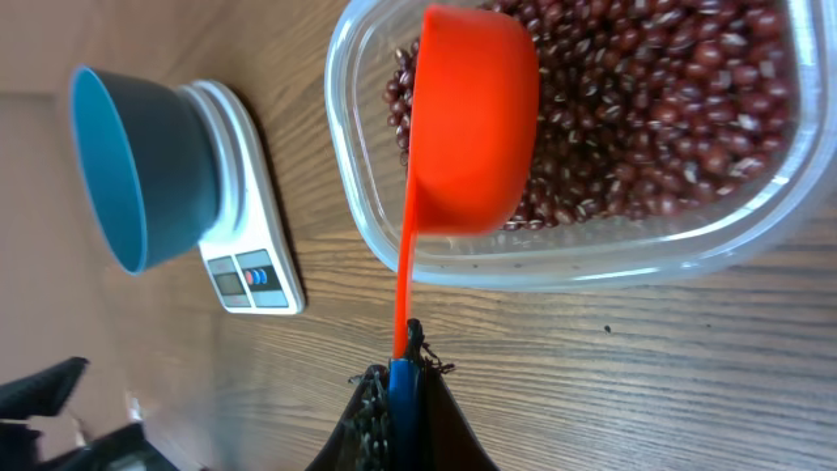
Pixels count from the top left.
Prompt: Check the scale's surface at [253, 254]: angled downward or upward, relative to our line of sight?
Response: down

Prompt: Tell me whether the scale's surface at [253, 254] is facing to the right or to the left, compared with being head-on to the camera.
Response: left

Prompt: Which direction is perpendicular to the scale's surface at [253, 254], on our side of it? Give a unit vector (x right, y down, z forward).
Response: (-0.63, 0.29, -0.72)

